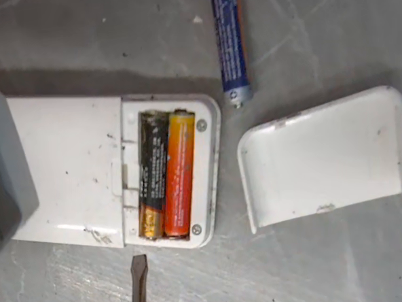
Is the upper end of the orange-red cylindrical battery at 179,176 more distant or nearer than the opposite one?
nearer
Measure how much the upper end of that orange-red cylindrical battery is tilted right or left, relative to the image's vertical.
right by 3°
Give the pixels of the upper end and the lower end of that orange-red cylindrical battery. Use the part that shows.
182,110 and 176,238
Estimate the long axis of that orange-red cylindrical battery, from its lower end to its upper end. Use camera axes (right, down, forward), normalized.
x=0.05, y=-0.99, z=-0.11
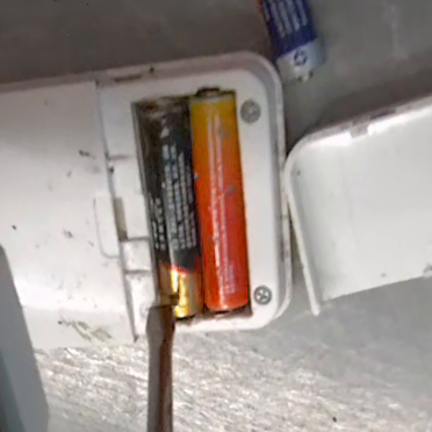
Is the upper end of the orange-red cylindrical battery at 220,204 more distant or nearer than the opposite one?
nearer
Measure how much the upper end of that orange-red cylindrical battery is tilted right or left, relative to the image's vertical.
left by 4°
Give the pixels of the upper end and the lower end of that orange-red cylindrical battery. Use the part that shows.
212,88 and 227,312
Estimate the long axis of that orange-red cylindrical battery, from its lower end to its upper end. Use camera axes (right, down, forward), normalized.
x=-0.08, y=-0.96, z=-0.26
